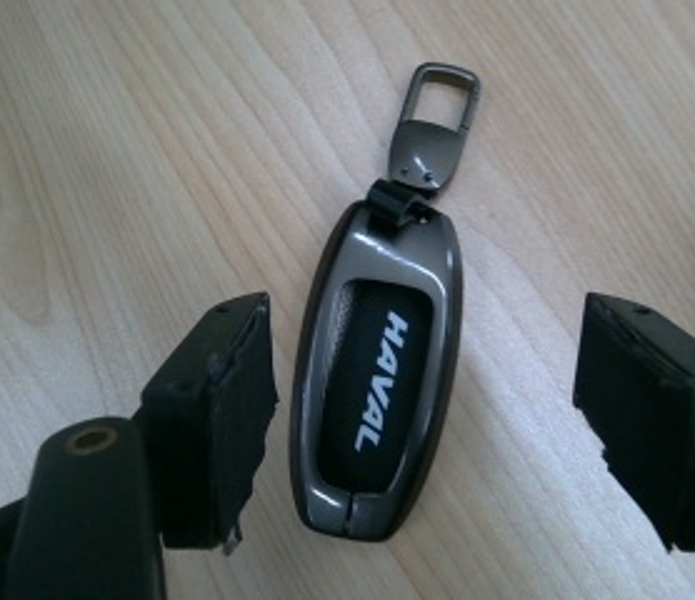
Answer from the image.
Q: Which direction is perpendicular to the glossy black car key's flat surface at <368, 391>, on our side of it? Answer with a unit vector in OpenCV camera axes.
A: (-0.12, -0.13, -0.98)
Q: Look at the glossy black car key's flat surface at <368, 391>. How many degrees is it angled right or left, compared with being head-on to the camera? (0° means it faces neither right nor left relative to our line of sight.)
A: 5 deg left
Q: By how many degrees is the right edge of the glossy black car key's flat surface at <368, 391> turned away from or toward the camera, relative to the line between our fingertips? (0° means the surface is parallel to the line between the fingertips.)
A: 4 deg toward
